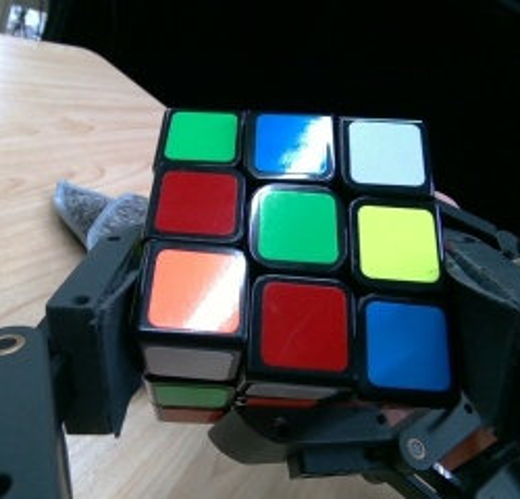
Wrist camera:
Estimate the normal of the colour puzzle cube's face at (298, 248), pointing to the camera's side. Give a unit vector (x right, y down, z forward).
(0.06, -0.37, -0.92)
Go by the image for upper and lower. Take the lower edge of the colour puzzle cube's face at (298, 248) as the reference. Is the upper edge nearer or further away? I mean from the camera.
further away
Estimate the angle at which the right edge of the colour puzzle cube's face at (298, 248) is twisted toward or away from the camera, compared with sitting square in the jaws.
away by 1 deg
